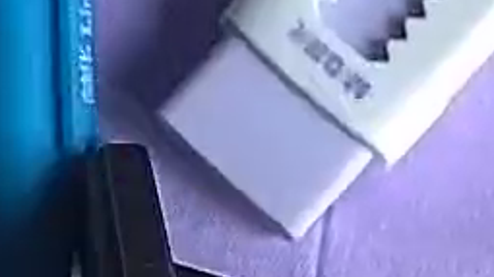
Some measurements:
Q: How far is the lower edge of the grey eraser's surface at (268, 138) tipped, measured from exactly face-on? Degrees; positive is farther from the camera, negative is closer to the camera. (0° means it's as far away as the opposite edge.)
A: 1
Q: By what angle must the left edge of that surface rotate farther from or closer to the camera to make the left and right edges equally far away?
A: turn it farther from the camera by 1°
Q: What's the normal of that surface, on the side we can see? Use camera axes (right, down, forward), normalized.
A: x=0.01, y=0.02, z=-1.00
